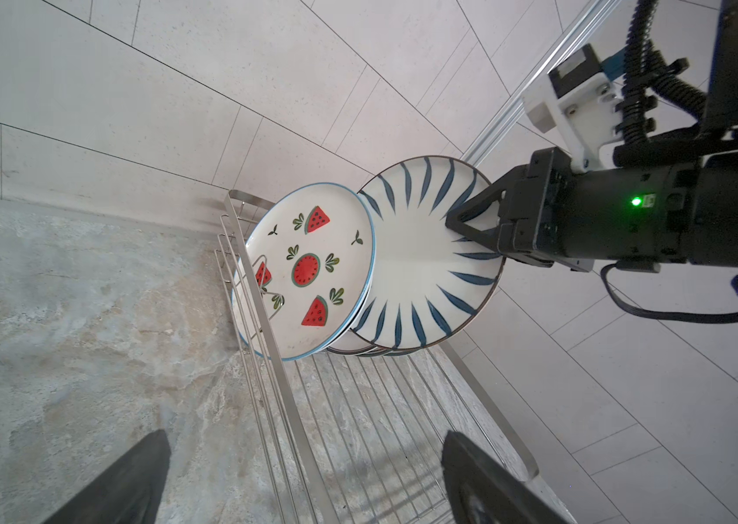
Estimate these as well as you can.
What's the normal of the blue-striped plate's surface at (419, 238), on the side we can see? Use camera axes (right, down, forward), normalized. x=-0.56, y=-0.17, z=-0.81
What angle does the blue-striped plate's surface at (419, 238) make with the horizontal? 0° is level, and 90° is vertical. 86°
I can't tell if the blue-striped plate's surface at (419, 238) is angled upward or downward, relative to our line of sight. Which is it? up
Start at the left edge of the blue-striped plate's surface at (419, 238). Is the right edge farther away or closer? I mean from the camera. closer
